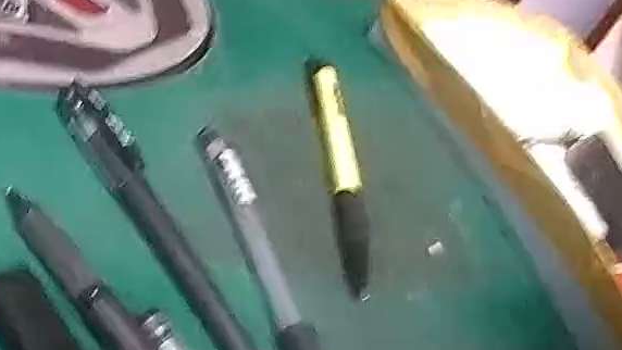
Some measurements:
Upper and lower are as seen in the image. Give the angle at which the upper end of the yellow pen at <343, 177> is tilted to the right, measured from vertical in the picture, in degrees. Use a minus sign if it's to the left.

-10

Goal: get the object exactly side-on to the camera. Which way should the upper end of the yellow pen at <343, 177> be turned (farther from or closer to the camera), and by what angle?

turn it closer to the camera by 47 deg

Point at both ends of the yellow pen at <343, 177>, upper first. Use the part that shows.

<319, 59> and <361, 297>

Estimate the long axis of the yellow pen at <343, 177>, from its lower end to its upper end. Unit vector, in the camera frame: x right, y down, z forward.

x=-0.08, y=-0.69, z=0.72

